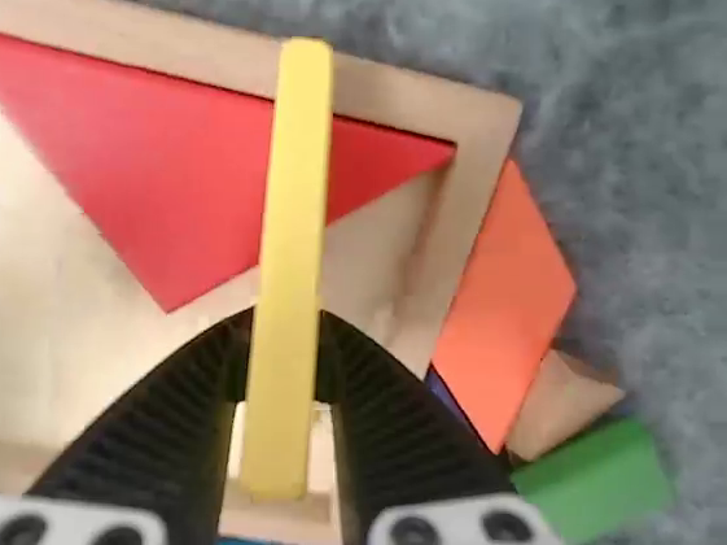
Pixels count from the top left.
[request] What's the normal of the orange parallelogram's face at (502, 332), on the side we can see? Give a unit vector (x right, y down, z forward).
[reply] x=0.02, y=0.47, z=-0.88
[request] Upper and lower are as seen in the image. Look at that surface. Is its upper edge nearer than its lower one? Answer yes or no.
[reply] yes
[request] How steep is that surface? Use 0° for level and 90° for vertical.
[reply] 3°
